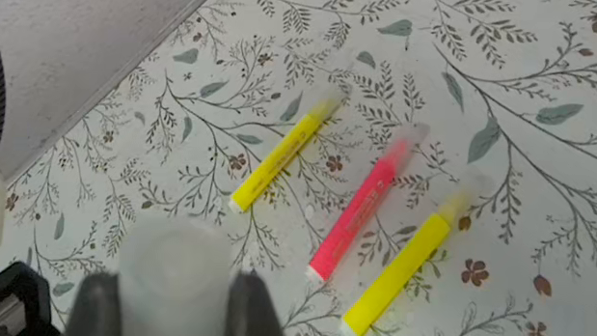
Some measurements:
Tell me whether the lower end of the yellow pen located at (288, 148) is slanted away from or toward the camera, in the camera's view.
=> Toward the camera.
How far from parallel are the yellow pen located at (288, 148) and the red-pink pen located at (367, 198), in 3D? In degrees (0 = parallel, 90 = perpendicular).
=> 8°.
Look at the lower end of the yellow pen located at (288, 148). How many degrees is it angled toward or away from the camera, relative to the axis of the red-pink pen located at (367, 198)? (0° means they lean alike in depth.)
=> 6° away from the camera.
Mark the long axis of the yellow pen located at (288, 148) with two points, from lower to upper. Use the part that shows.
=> (234, 207) and (340, 89)
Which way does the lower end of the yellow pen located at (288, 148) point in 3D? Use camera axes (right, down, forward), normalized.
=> (-0.69, 0.70, -0.16)
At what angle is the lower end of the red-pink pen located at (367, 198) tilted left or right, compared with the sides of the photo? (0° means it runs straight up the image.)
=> 34° left.
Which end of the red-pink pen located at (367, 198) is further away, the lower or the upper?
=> The upper end.
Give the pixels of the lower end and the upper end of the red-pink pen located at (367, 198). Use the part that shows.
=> (313, 278) and (419, 120)
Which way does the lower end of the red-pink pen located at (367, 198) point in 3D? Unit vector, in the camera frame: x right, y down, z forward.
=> (-0.61, 0.75, -0.27)
